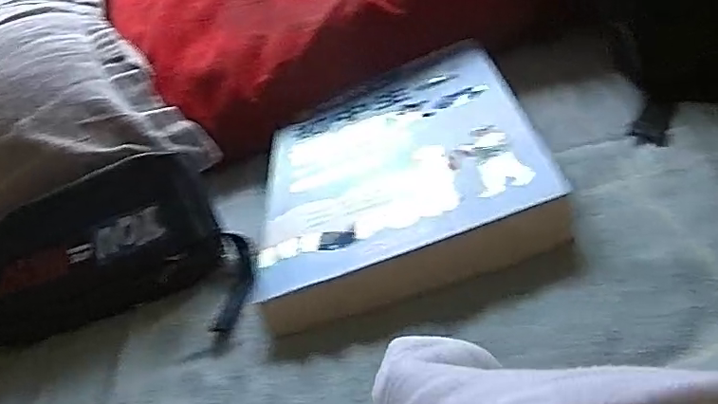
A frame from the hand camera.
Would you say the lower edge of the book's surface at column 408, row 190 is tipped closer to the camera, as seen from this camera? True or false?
true

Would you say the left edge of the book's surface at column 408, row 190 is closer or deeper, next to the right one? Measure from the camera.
deeper

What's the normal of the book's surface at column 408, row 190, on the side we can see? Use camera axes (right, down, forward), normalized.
[-0.36, -0.80, -0.48]

